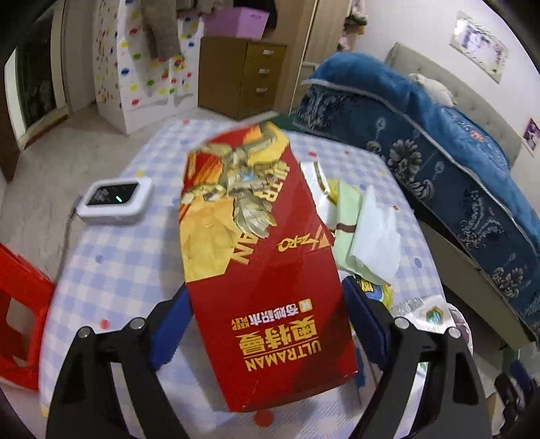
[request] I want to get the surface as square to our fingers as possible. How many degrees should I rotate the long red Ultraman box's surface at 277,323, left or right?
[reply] 0°
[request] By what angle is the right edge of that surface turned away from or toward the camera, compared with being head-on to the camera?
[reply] away from the camera by 3°
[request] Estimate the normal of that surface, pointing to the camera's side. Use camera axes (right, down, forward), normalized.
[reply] (0.02, -0.36, -0.93)
